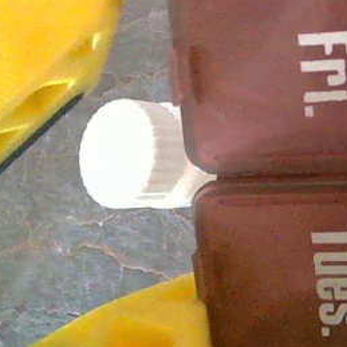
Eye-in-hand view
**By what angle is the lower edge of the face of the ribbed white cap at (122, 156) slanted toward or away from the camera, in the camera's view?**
toward the camera by 6 degrees

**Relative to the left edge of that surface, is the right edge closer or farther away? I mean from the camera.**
closer

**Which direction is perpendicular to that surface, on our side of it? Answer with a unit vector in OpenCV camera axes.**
[-0.60, -0.05, -0.80]

